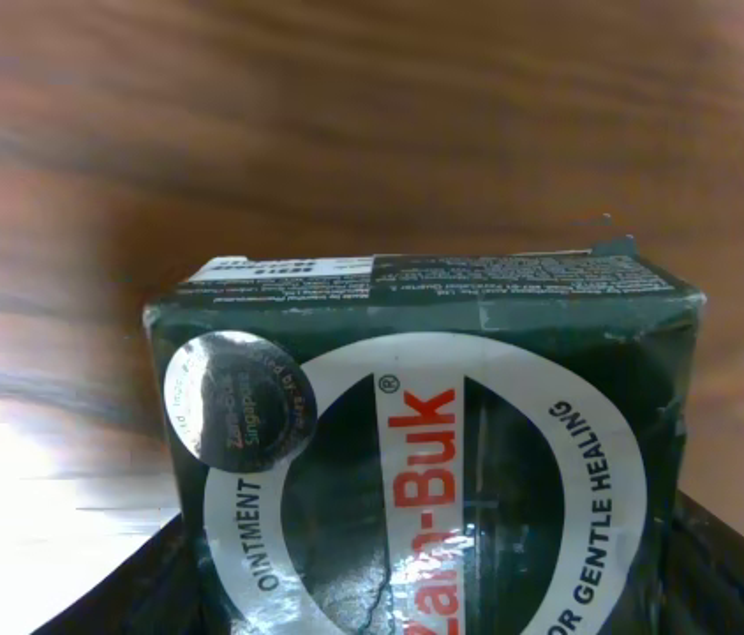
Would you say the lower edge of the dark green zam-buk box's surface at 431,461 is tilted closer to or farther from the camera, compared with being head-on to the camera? farther
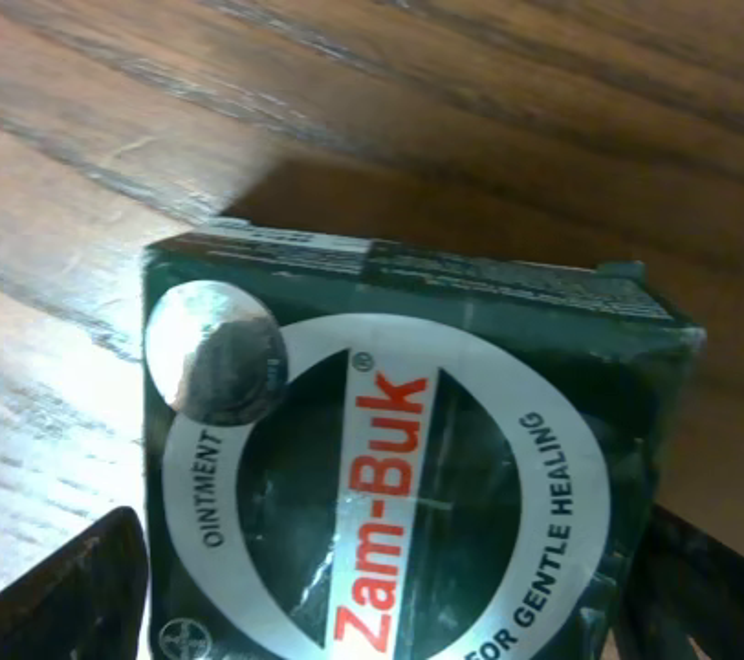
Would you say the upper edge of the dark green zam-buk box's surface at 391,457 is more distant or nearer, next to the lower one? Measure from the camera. nearer
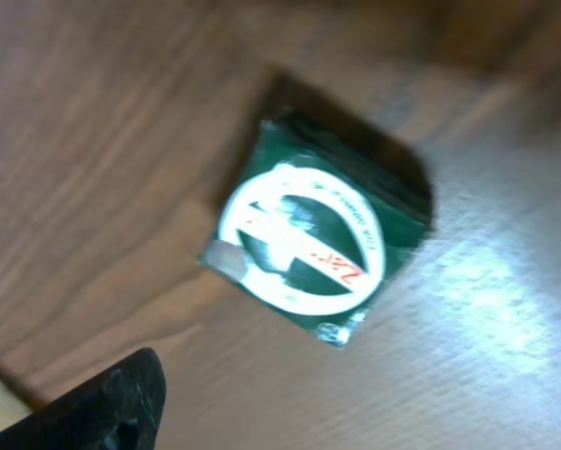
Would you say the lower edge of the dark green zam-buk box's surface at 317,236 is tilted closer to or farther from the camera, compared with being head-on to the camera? farther
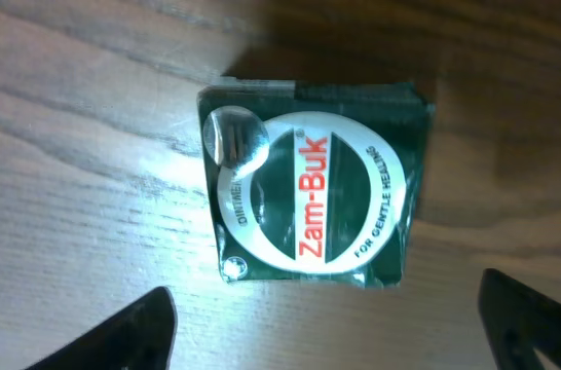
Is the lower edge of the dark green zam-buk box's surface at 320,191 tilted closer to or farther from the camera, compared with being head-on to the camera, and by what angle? farther by 28 deg
